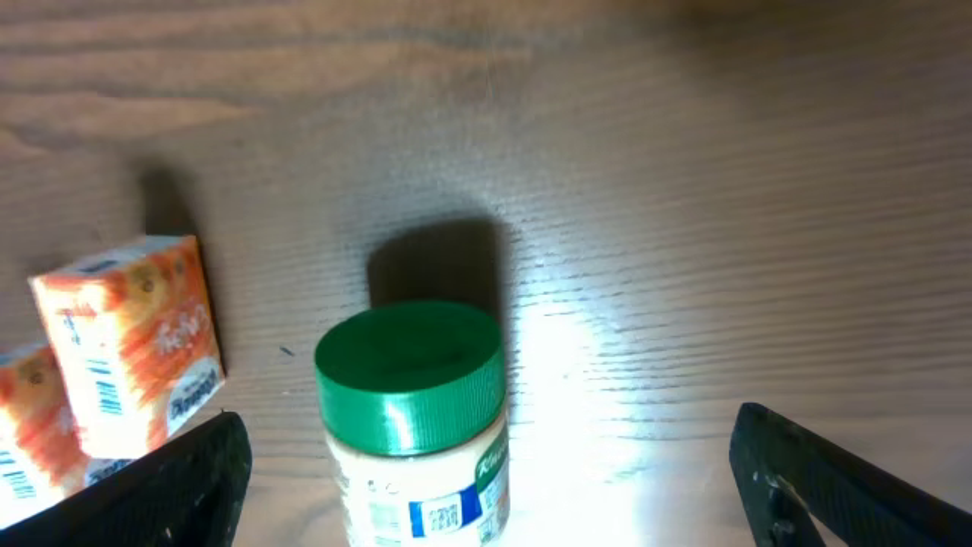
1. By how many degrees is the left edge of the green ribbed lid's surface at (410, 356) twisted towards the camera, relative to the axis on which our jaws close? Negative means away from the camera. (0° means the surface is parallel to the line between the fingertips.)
-3
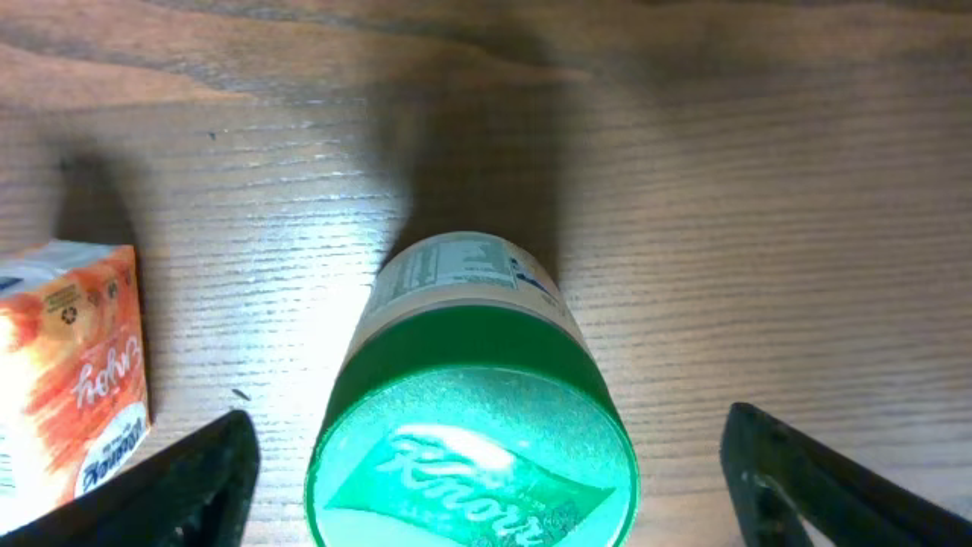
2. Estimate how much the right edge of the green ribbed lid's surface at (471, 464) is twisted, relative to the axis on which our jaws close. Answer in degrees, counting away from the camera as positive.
2
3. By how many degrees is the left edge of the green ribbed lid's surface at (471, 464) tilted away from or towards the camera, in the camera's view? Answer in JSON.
{"direction": "towards", "degrees": 1}
